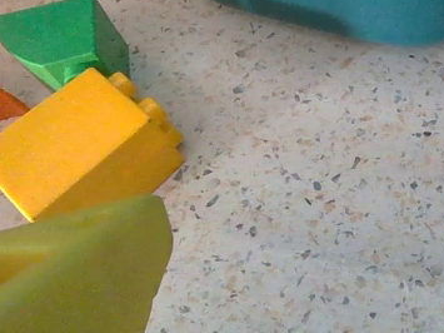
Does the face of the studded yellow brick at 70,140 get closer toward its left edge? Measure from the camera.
No.
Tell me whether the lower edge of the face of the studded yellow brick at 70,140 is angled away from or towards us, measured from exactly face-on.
Towards us.
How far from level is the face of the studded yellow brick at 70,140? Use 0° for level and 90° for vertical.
1°.
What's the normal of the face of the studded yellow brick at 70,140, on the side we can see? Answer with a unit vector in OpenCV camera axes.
x=-0.25, y=-0.40, z=-0.88
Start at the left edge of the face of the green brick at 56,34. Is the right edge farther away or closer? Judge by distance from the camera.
Closer.
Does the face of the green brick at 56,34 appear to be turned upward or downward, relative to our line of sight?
Upward.
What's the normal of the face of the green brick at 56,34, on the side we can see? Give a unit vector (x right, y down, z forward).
x=-0.26, y=-0.40, z=-0.88
